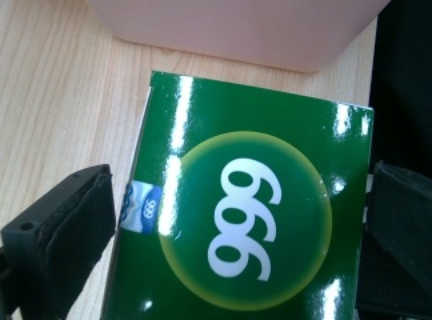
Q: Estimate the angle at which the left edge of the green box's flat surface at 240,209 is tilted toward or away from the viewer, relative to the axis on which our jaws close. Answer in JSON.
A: {"direction": "toward", "degrees": 1}
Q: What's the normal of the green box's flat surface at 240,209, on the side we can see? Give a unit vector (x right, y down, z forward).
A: (0.04, -0.13, -0.99)
